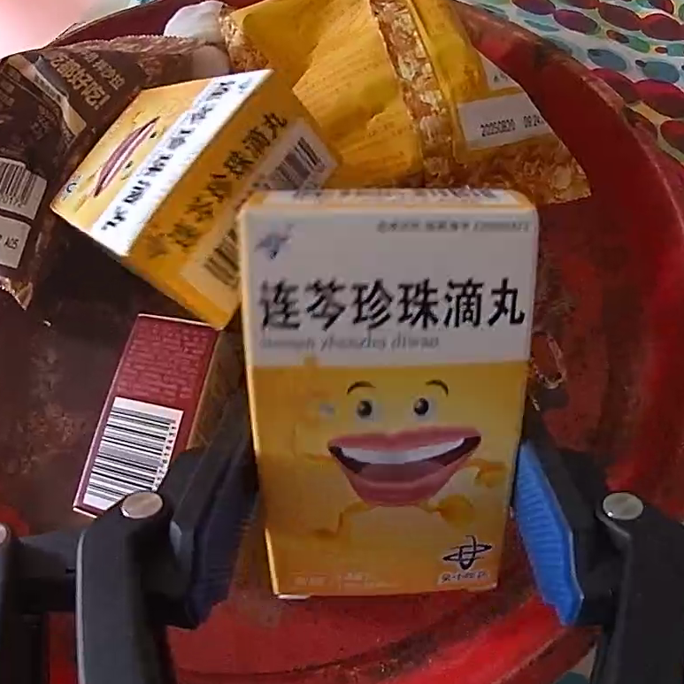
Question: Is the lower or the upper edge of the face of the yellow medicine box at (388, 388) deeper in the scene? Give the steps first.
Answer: Normal (right, down, forward): x=-0.03, y=0.32, z=-0.95
Result: Lower

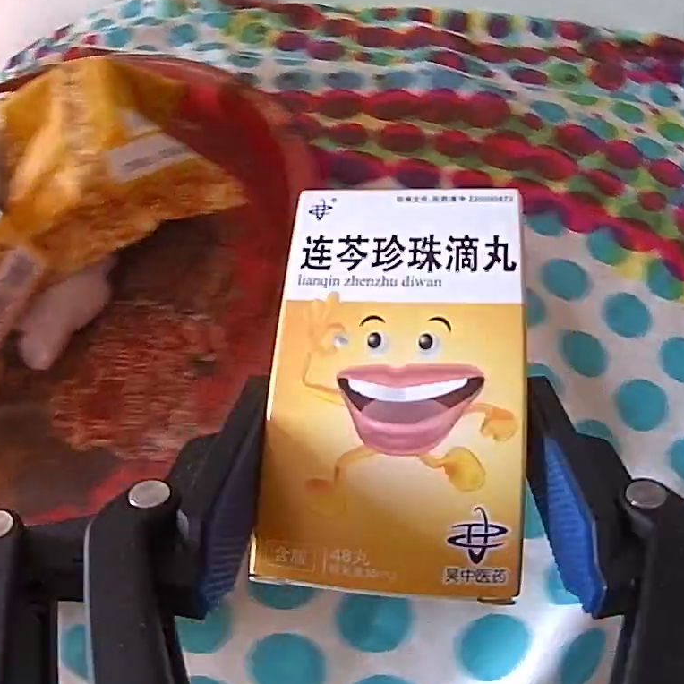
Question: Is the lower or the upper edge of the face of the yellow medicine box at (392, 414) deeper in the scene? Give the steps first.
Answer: Normal (right, down, forward): x=-0.22, y=-0.27, z=-0.94
Result: Upper

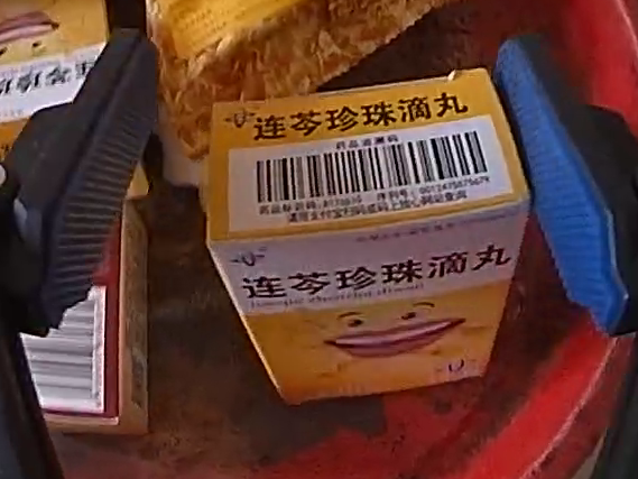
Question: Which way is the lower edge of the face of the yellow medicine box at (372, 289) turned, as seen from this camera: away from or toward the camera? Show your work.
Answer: Normal (right, down, forward): x=0.06, y=0.87, z=-0.50
Result: Away

